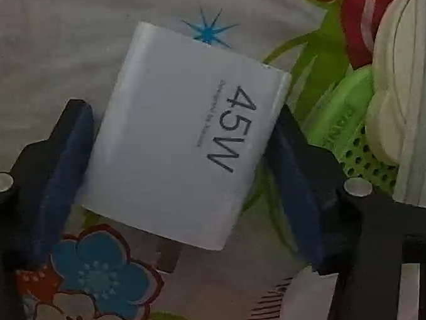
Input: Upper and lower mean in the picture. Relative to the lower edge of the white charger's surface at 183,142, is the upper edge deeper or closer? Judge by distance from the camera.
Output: closer
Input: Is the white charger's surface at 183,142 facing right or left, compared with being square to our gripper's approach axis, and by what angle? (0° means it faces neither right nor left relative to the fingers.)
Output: left by 1 degree
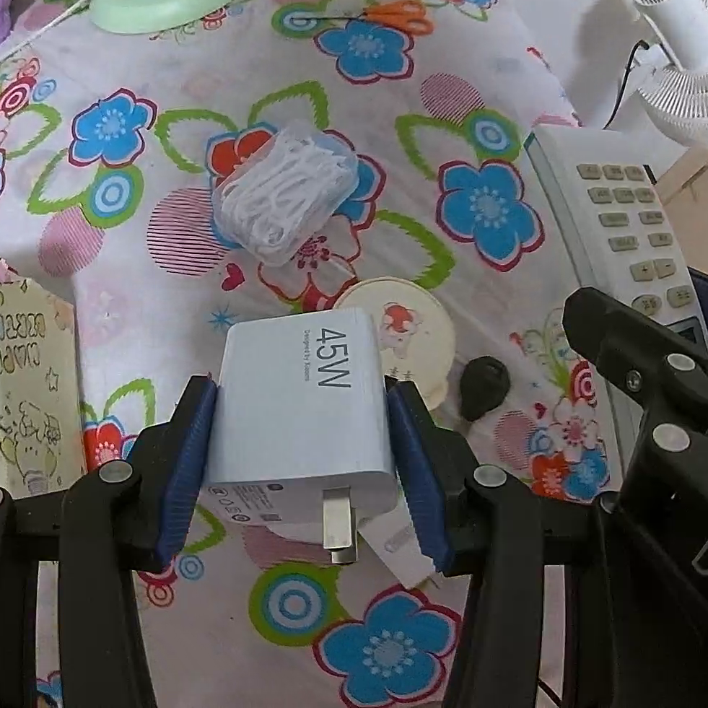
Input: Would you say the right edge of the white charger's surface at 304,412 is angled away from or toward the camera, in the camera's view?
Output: toward the camera
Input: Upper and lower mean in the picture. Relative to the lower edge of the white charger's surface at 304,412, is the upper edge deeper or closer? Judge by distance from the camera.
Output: deeper
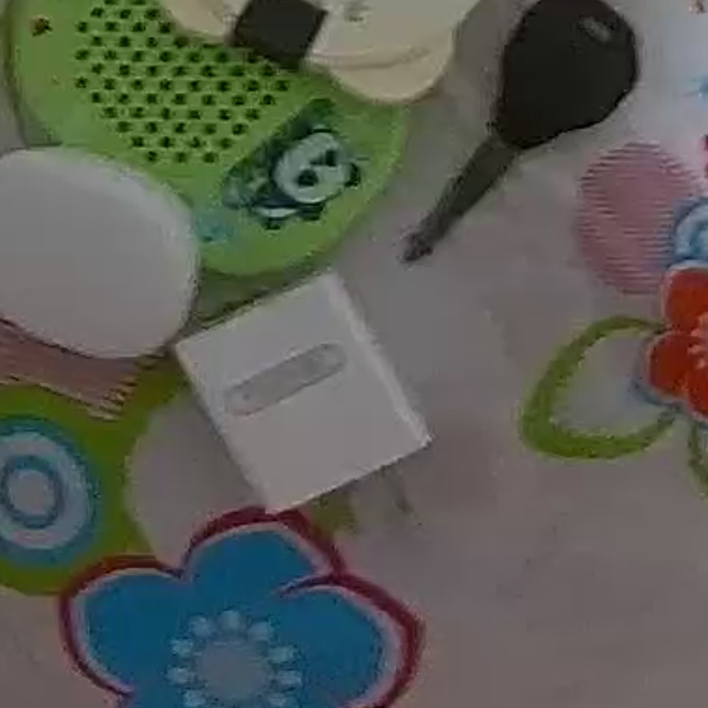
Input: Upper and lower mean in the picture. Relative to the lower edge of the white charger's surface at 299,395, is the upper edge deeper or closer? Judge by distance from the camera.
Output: closer
